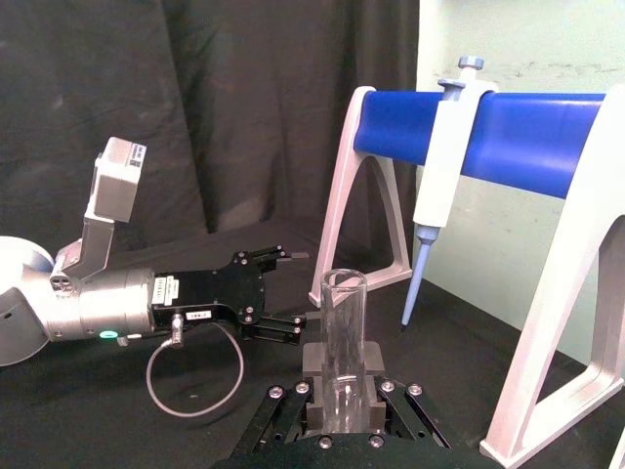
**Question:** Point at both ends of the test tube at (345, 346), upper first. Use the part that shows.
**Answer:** (345, 269) and (344, 433)

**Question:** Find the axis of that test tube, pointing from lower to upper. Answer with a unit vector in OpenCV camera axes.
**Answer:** (-0.02, -0.97, -0.23)

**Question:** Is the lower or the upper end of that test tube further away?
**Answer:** lower

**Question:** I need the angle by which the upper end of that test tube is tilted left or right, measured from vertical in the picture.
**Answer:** 0 deg

